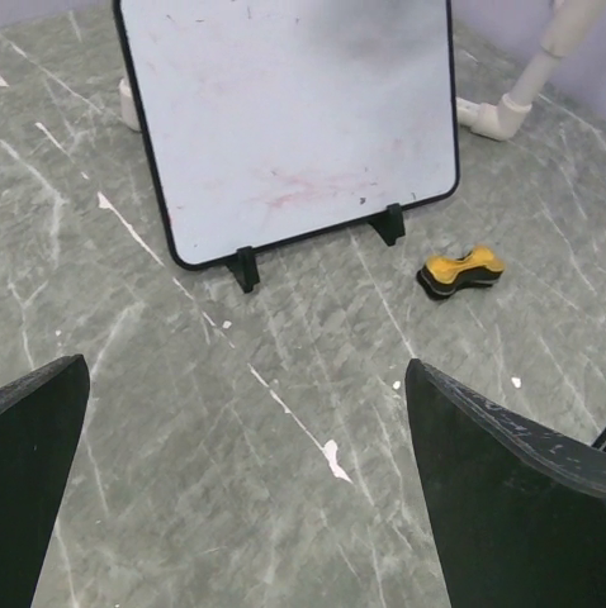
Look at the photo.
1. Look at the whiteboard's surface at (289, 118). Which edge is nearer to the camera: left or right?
The left edge.
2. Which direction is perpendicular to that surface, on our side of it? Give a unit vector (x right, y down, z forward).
(0.50, 0.24, -0.83)
